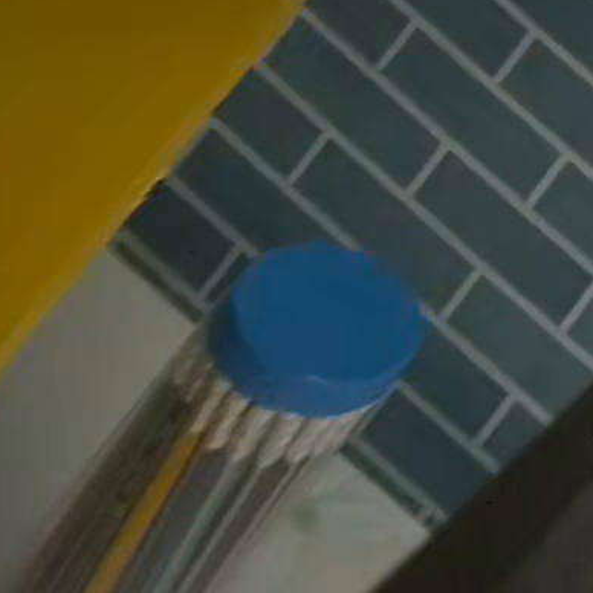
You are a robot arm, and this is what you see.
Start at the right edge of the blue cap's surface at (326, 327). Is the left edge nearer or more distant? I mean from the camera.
nearer
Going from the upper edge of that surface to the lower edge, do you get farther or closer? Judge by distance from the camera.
closer
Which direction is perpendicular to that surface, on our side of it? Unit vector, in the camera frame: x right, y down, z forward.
x=0.46, y=-0.61, z=-0.65
